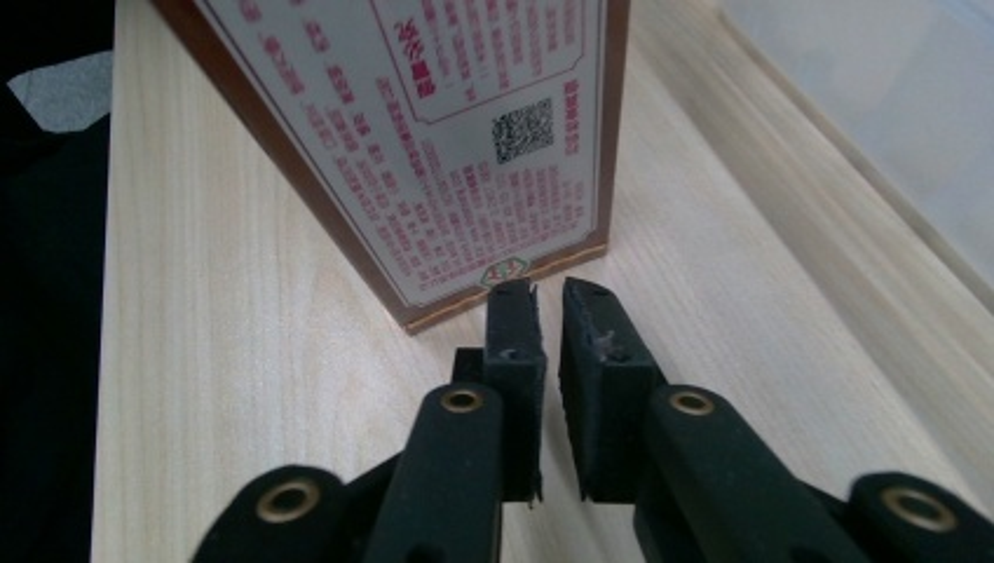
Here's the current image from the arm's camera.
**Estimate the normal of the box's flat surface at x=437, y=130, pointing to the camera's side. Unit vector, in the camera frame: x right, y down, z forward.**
(0.36, 0.80, -0.47)

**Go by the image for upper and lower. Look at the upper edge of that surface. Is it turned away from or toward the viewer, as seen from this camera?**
toward

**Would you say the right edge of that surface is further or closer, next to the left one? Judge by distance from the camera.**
further

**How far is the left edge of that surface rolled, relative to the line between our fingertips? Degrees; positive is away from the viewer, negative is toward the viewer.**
-21

